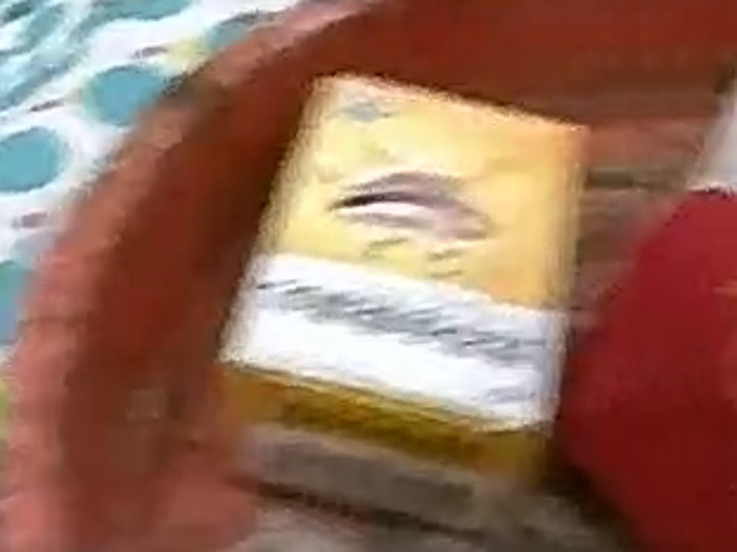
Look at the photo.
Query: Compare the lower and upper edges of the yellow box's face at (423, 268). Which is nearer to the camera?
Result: Lower
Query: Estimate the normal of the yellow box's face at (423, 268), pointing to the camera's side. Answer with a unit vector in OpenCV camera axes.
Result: x=0.14, y=-0.72, z=-0.68
